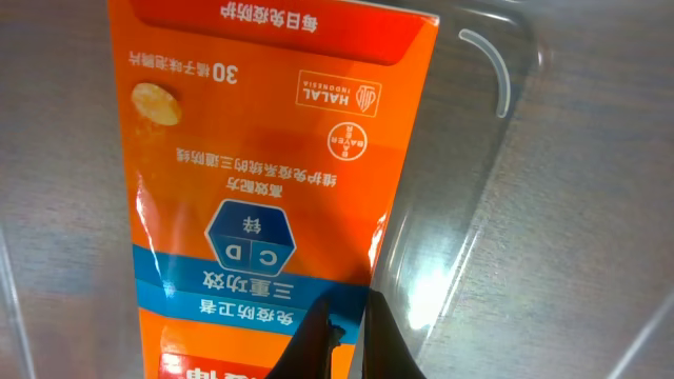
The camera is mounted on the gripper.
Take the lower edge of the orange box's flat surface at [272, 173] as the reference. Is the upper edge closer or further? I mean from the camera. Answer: closer
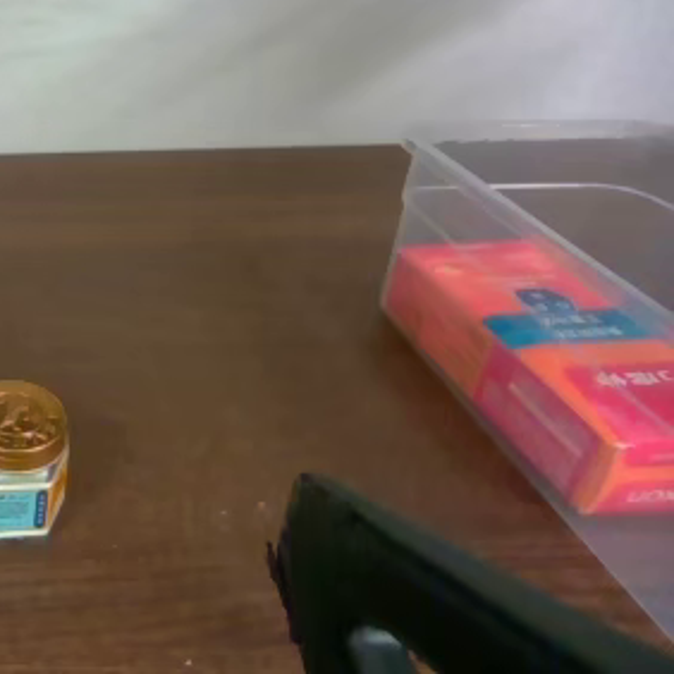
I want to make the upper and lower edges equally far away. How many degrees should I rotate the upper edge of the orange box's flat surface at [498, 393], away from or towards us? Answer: turn it 6° away from us
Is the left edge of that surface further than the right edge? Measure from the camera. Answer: yes
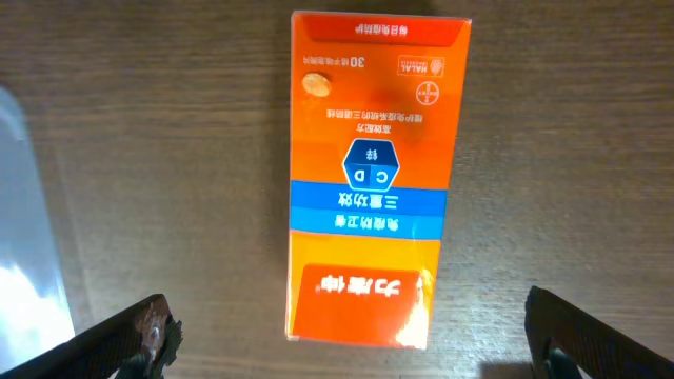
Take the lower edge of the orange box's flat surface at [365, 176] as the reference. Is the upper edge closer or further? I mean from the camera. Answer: closer
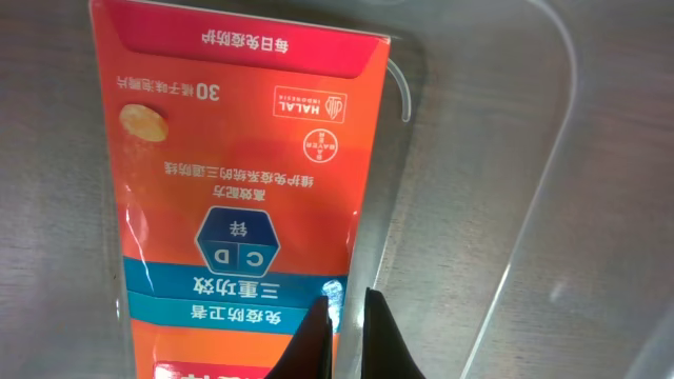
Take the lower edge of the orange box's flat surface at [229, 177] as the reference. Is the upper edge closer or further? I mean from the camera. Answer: closer
